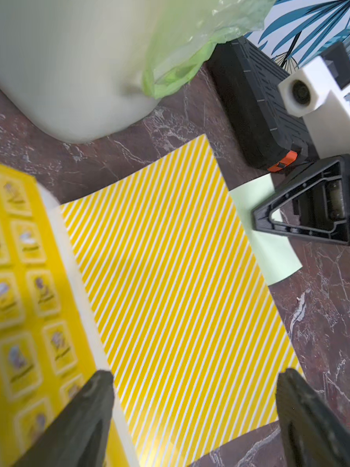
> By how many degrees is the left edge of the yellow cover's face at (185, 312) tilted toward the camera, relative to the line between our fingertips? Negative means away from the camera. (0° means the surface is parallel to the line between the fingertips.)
-6
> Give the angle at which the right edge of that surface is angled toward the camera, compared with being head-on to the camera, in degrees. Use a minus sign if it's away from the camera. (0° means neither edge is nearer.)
8
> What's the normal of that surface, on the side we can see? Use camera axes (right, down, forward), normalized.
[-0.18, -0.22, -0.96]
